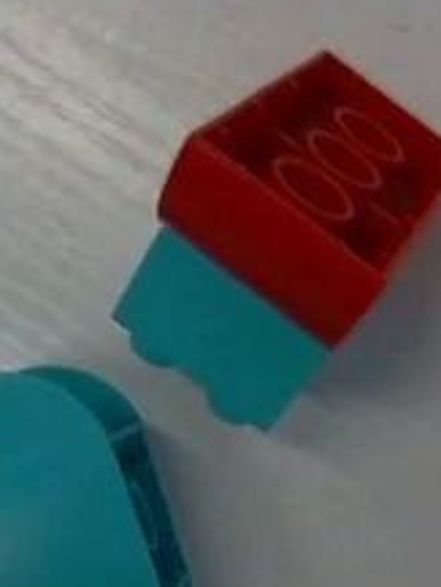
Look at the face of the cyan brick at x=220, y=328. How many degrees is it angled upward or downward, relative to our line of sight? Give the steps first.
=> Normal (right, down, forward): x=-0.36, y=0.30, z=-0.88
Result: 21° downward
